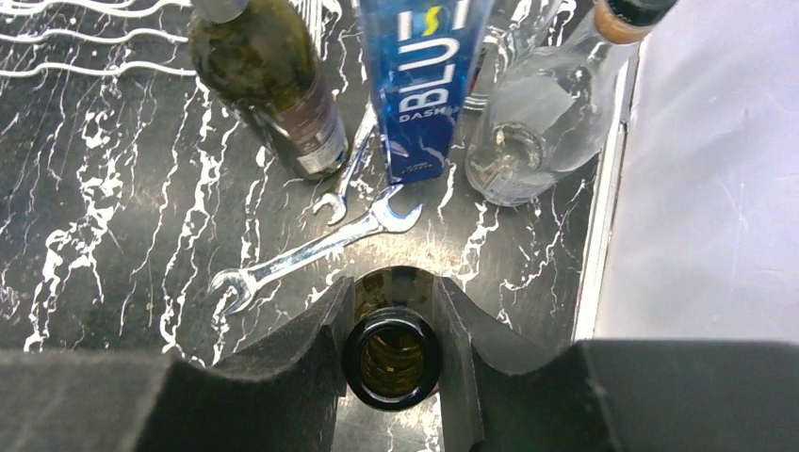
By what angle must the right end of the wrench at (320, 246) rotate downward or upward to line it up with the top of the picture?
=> turn it 25° downward
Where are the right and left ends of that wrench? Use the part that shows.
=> (419, 199) and (212, 298)
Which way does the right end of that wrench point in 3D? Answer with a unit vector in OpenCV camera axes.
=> [0.90, -0.43, 0.05]
